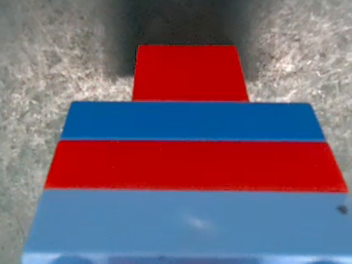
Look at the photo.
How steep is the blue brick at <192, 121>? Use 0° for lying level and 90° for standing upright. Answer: 4 degrees.
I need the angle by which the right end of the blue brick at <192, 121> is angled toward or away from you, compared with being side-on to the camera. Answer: Away by 6 degrees.
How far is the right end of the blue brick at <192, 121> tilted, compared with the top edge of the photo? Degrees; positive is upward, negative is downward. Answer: -1
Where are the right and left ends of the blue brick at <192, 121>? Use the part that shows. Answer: <325, 123> and <61, 120>
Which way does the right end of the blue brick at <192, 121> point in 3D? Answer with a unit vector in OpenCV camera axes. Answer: x=1.00, y=0.01, z=0.07
